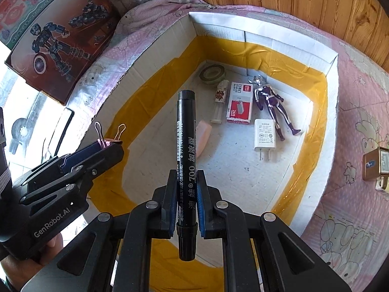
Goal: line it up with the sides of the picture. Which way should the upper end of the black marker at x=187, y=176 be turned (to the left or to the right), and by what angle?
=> 0°.
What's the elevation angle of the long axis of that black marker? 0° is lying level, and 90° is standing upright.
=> 9°.
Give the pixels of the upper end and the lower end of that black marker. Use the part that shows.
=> x=186, y=90 and x=187, y=260
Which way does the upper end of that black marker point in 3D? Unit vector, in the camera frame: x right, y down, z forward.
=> [-0.01, -0.99, 0.10]
